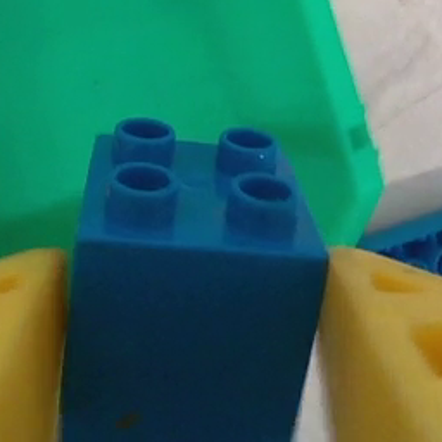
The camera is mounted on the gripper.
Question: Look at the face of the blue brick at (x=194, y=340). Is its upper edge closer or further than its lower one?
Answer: closer

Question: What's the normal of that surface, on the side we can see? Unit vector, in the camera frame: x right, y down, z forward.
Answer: [0.11, 0.51, -0.85]

